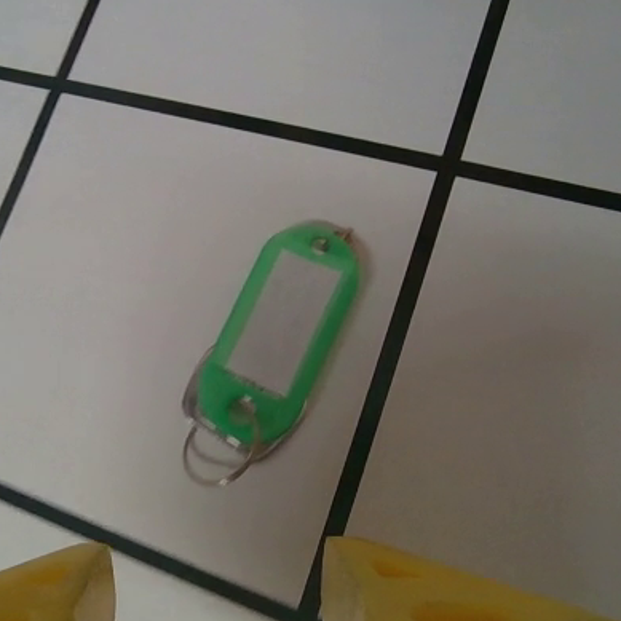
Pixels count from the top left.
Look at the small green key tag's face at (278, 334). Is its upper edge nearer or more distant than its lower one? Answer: more distant
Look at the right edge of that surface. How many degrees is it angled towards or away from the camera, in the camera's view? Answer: 8° towards the camera
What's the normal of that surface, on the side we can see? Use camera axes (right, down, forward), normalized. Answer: (-0.08, -0.26, -0.96)
